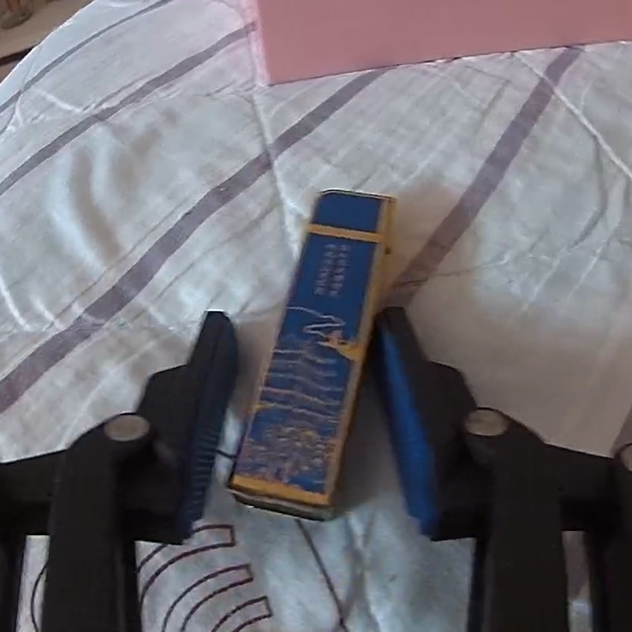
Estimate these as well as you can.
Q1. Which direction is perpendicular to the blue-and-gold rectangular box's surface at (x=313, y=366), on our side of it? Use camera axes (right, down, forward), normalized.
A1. (-0.06, -0.52, -0.85)

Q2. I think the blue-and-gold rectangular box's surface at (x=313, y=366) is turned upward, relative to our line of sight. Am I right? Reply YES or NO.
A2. YES

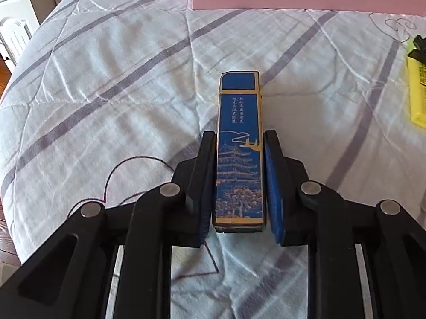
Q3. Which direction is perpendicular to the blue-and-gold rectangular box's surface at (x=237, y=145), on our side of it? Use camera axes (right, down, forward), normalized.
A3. (-0.12, -0.43, -0.90)

